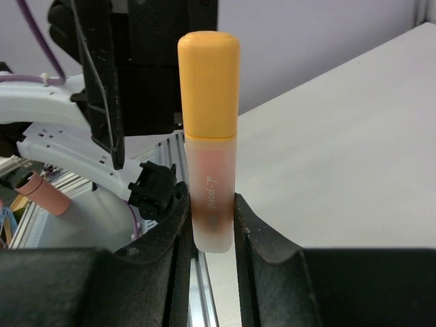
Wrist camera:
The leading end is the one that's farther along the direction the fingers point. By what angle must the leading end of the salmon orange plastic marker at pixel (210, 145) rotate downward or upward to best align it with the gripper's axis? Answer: Turn it down by 71°.
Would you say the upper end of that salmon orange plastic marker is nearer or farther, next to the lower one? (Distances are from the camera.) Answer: Nearer.
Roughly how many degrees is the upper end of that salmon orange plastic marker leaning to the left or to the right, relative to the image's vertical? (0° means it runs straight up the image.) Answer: 0°.
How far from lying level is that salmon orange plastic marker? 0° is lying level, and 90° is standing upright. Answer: 61°.
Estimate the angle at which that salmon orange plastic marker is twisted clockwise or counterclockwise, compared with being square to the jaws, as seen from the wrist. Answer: CW by 1°.
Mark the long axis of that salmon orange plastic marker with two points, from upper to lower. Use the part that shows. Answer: (210, 31) and (210, 252)
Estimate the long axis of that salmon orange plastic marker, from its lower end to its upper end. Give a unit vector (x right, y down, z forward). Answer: [0.01, -0.87, -0.50]
